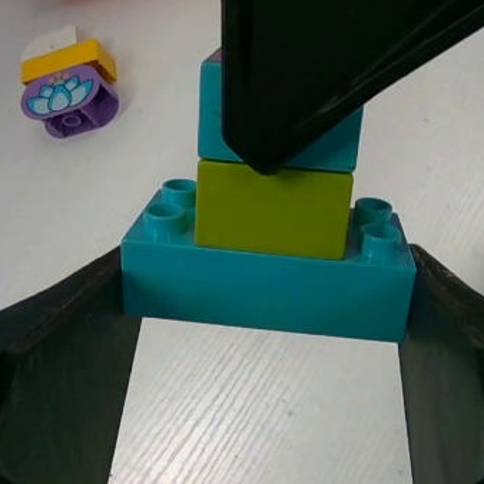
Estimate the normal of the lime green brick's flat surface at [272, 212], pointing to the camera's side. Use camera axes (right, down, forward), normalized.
[-0.15, 0.41, -0.90]
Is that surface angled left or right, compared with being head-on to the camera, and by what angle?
Left by 6 degrees
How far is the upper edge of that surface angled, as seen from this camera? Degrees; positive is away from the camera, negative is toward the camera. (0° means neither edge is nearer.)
-21
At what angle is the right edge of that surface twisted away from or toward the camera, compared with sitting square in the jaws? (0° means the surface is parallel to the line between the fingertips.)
Toward the camera by 4 degrees
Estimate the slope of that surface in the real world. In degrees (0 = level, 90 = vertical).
42 degrees
